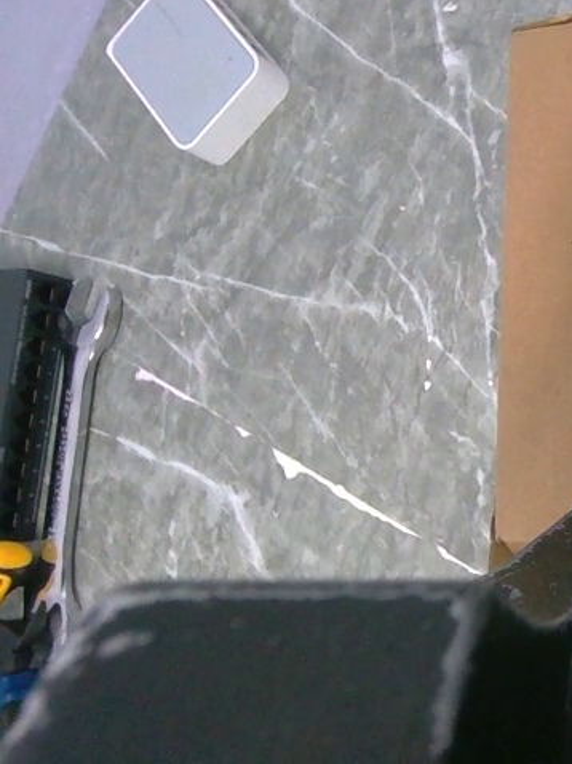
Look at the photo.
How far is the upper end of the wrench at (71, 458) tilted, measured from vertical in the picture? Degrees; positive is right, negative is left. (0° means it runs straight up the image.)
7
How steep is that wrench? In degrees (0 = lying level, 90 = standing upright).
0 degrees
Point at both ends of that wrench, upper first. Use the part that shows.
(93, 281) and (47, 647)
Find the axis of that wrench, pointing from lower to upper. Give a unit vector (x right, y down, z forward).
[0.07, -0.99, 0.10]
